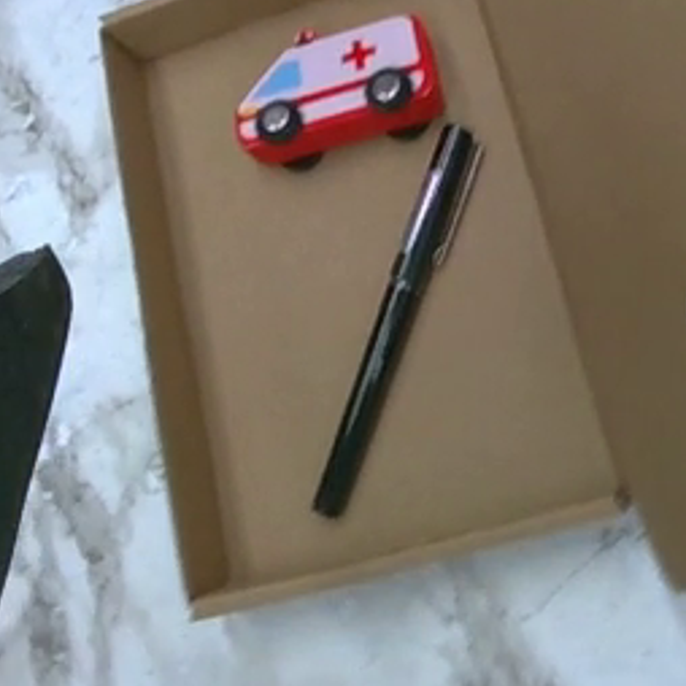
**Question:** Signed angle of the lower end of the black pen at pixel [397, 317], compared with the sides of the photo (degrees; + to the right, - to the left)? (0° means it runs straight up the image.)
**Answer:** -21

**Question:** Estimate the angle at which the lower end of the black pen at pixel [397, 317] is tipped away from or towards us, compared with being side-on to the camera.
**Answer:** towards by 3 degrees

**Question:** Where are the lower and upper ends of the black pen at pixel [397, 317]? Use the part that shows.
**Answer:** [322, 514] and [469, 129]

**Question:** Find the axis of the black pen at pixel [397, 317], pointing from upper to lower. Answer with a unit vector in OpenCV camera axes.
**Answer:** x=-0.36, y=0.93, z=0.00

